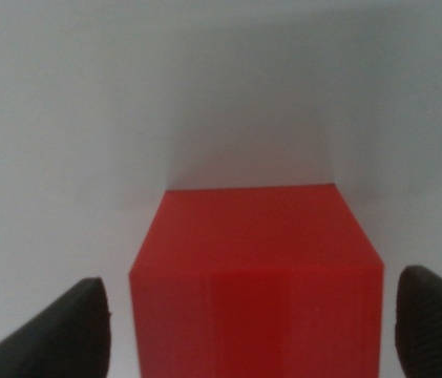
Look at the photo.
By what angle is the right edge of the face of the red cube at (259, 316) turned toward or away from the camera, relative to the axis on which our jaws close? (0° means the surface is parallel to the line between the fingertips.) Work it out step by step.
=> Normal (right, down, forward): x=-0.02, y=0.26, z=-0.97
Line between the fingertips: x=1.00, y=-0.05, z=-0.05
Result: away by 1°
